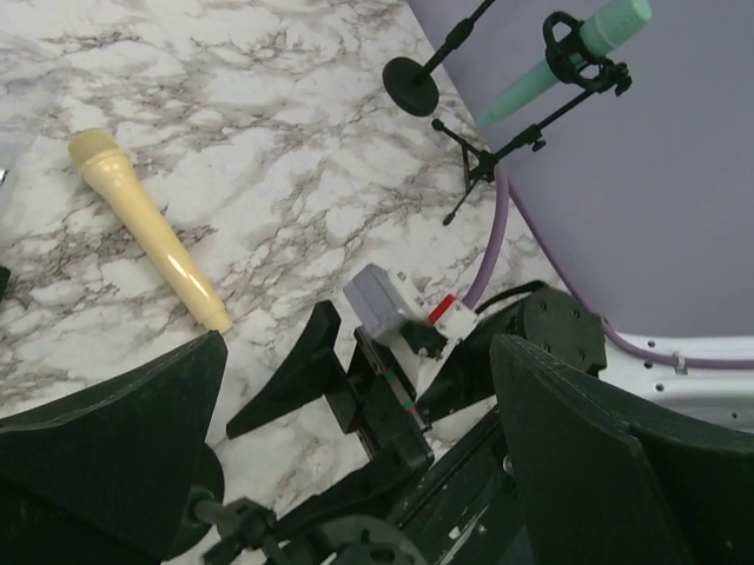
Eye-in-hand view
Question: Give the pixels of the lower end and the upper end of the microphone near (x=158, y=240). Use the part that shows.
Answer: (x=225, y=331) and (x=80, y=133)

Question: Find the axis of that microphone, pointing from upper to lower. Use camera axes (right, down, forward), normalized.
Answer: (0.55, 0.82, 0.13)

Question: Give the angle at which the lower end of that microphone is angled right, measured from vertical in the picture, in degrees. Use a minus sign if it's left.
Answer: 36

